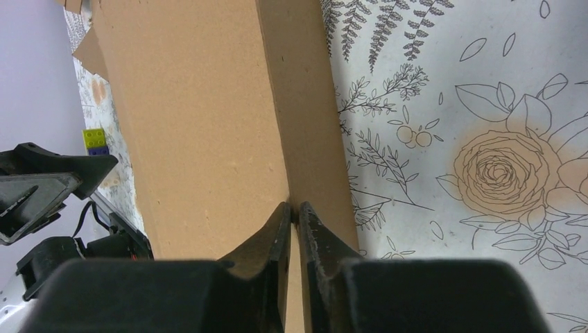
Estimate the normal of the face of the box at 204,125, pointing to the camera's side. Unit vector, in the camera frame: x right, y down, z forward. (-0.68, 0.19, -0.71)
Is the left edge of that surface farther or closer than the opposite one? Farther.
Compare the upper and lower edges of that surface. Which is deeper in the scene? Lower.
